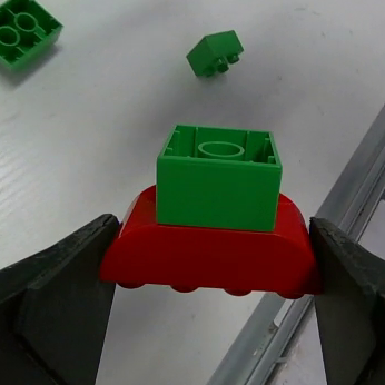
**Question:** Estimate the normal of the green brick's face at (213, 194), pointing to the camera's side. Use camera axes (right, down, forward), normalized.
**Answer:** (-0.09, 0.37, -0.93)

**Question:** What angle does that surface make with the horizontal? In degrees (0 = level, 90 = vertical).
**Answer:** 50 deg

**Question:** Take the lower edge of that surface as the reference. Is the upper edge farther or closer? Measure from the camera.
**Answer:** closer

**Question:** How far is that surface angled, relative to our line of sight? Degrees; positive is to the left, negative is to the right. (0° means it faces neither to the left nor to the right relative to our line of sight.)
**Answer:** 3

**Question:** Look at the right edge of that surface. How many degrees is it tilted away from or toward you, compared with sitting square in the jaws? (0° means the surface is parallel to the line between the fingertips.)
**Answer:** 0 deg

